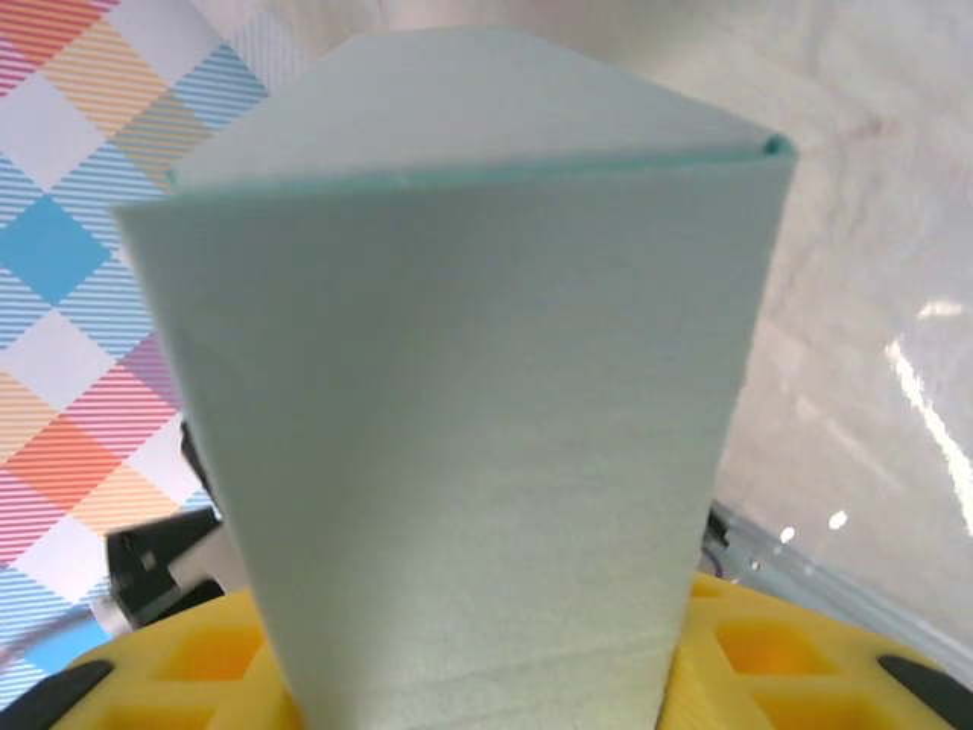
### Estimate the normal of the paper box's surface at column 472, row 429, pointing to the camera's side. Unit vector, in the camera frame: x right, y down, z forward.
[0.12, 0.44, -0.89]

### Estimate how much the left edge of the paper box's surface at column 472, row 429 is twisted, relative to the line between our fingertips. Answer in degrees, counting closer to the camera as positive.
7

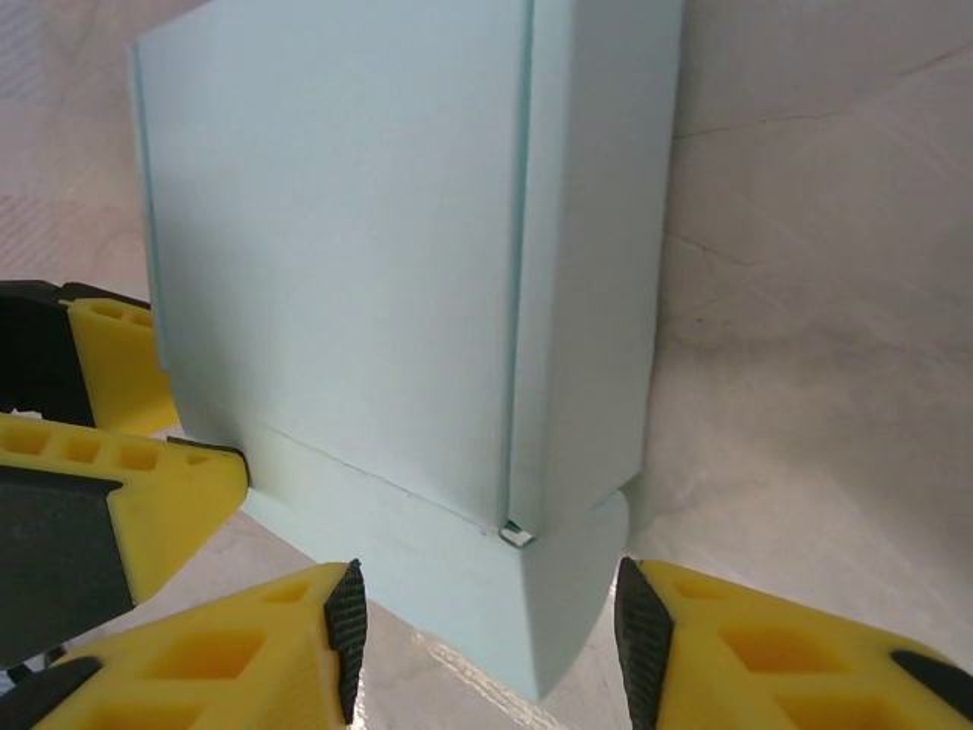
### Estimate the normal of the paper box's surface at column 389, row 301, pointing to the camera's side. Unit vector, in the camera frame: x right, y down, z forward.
[-0.65, 0.17, -0.74]

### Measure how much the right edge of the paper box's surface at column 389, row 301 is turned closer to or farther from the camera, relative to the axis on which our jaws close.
closer by 41 deg

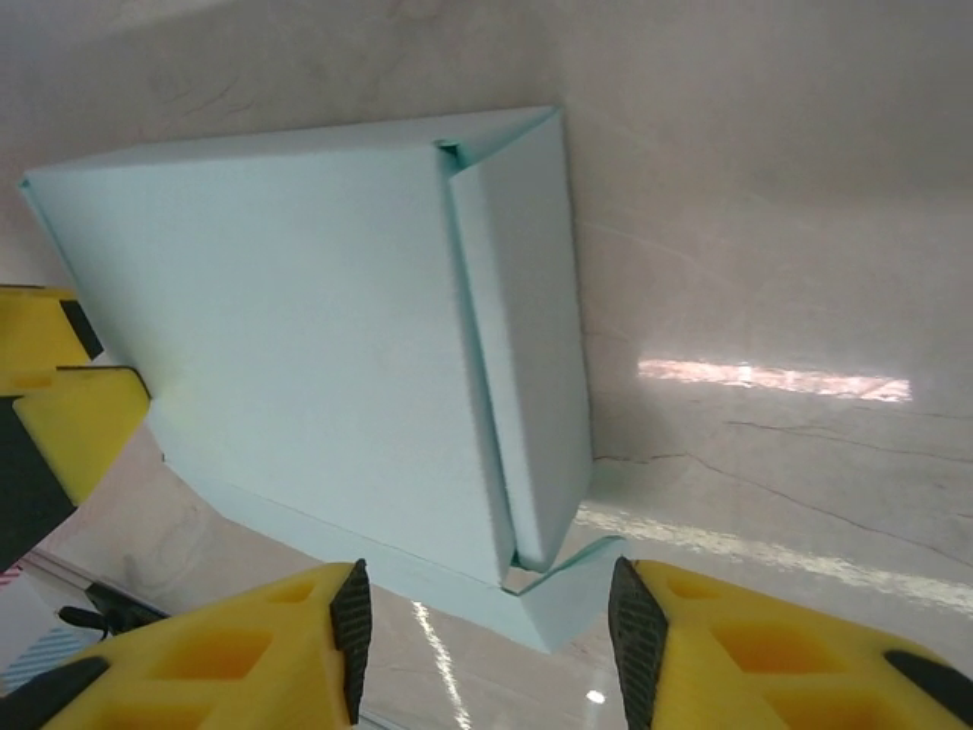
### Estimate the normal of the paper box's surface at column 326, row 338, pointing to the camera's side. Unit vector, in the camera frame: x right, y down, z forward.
[-0.49, 0.48, -0.73]

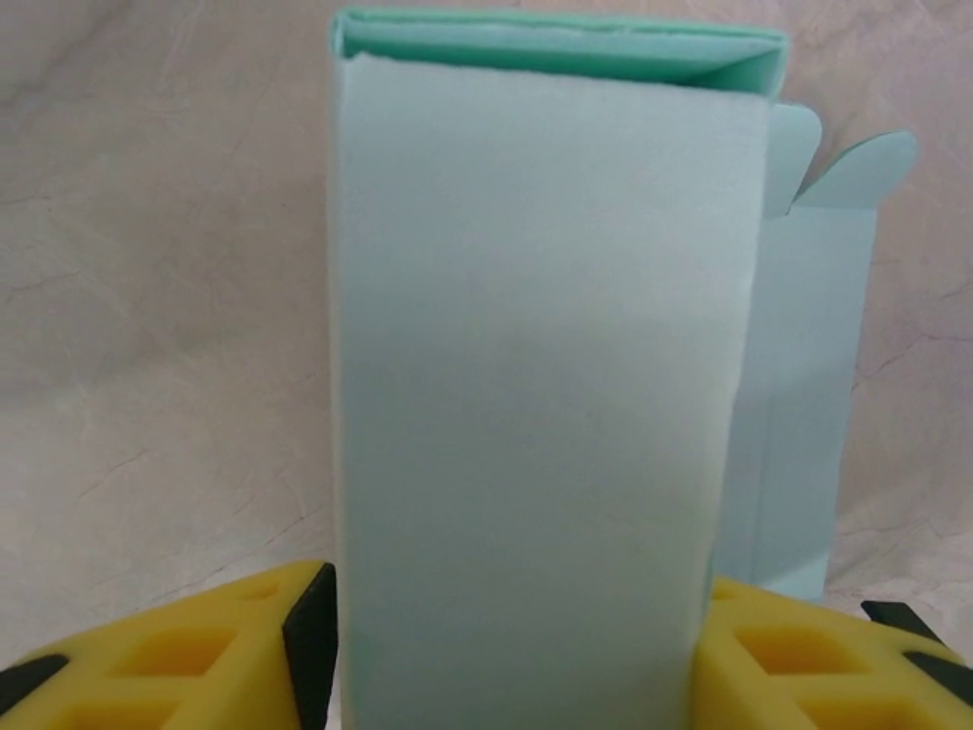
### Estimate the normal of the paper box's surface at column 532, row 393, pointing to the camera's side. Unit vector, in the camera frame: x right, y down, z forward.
[0.05, 0.19, -0.98]

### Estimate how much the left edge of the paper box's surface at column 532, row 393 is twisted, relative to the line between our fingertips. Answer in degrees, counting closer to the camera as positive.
2

